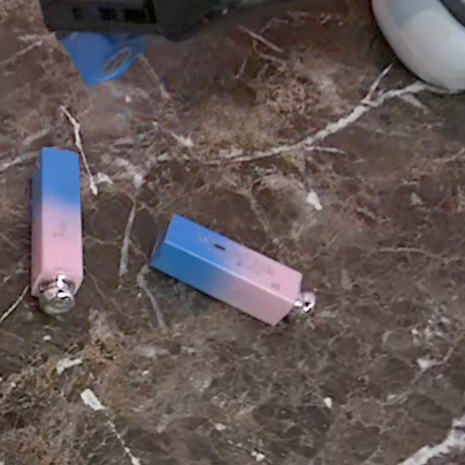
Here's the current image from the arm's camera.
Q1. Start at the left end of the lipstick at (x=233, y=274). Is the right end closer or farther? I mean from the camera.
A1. farther

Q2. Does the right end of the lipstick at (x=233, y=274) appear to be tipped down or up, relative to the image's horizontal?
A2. down

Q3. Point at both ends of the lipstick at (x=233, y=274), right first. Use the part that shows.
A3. (x=311, y=312) and (x=158, y=238)

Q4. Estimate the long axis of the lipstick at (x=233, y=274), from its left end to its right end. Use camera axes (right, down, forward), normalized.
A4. (0.88, 0.44, 0.18)

